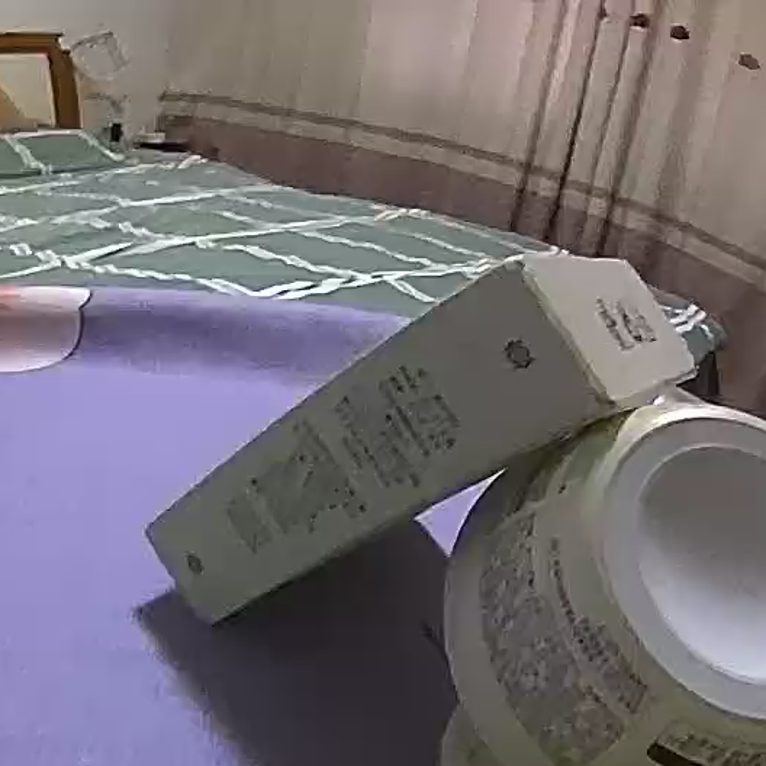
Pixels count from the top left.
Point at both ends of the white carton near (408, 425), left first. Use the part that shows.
(174, 582) and (651, 290)
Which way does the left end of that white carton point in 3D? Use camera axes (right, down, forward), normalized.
[-0.70, 0.52, 0.48]
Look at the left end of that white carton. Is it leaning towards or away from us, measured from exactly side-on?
away
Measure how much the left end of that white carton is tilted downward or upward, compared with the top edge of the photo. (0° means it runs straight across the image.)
down by 31°
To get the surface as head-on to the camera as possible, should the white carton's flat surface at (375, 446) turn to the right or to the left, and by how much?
turn it right by 31°
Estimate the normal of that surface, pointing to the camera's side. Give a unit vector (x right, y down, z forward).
[-0.50, 0.17, -0.85]
